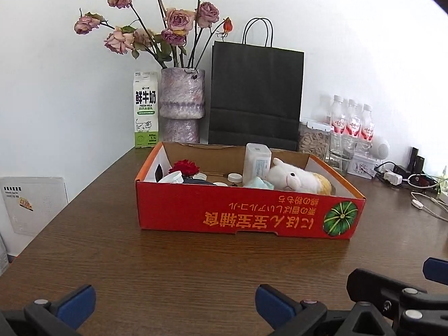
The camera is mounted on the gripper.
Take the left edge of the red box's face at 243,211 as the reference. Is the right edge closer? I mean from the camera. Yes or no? no
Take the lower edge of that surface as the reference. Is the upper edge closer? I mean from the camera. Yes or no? yes
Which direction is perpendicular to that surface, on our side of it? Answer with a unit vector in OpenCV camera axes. [0.08, 0.38, -0.92]
